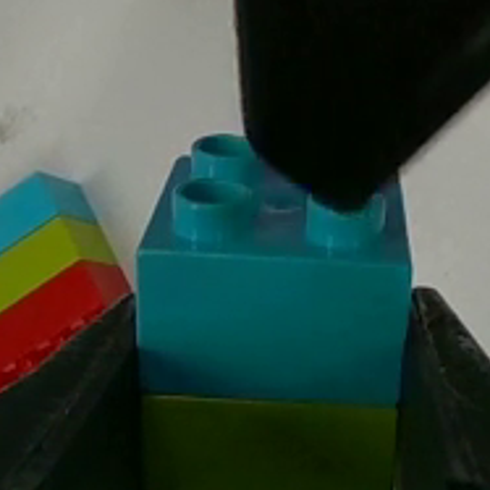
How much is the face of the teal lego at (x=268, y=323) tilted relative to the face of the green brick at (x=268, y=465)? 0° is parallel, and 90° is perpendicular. 2 deg
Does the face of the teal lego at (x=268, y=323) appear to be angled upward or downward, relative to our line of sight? Downward
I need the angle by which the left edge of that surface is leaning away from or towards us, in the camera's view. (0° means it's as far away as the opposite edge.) Away from us by 4 deg
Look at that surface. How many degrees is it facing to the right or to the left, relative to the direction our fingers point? To the left by 2 deg
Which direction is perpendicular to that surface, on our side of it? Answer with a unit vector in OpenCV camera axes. [-0.09, 0.45, -0.89]
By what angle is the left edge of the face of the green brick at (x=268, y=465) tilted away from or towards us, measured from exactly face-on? Away from us by 2 deg
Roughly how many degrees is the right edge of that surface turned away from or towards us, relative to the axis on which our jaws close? 0 deg
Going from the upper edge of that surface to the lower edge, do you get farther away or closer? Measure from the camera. Farther away
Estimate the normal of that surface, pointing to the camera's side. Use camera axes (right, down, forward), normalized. [-0.05, 0.43, -0.90]
